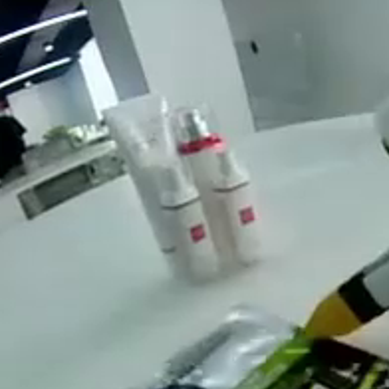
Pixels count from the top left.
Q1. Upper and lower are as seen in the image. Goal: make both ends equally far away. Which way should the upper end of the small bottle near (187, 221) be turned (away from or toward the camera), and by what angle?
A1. turn it 12° away from the camera

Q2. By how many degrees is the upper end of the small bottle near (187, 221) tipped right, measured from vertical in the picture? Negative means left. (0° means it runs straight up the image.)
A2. -18

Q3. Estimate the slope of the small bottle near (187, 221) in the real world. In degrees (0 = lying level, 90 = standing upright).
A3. 84°

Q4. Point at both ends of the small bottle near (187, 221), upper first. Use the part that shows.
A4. (168, 164) and (206, 280)

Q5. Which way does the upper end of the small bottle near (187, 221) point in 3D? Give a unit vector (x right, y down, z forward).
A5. (-0.28, -0.95, -0.14)

